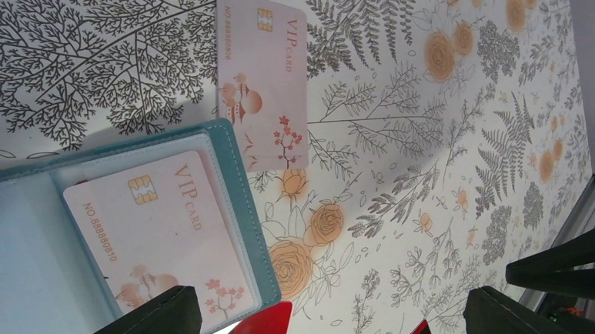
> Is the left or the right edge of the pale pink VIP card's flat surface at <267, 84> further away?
right
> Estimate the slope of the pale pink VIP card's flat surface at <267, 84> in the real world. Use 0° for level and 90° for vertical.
0°
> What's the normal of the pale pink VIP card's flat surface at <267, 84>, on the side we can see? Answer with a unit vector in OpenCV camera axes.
x=0.51, y=0.03, z=-0.86
